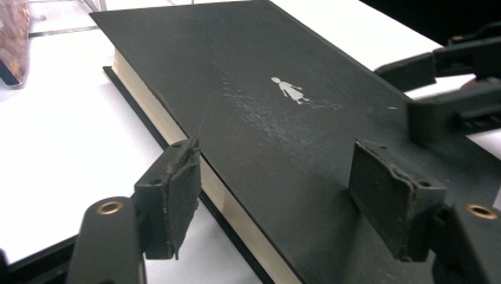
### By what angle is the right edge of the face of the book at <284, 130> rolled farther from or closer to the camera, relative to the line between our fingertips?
12 degrees farther

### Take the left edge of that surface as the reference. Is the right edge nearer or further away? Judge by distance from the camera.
Further away

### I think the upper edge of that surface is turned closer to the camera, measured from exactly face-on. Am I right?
Nope

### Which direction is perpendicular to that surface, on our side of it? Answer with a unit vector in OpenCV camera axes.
[0.21, -0.63, -0.74]

